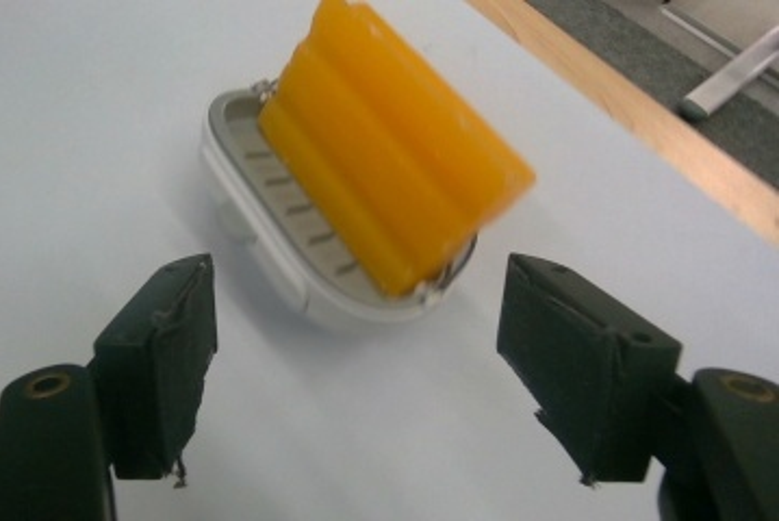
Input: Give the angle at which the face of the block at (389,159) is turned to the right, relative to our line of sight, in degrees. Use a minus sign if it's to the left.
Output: -24
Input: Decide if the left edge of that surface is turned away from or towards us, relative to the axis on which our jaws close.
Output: away
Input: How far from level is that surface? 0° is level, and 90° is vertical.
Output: 48°
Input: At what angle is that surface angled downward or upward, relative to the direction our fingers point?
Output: 7° up
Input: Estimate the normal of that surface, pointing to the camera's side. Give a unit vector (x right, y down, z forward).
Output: [-0.40, 0.16, -0.90]
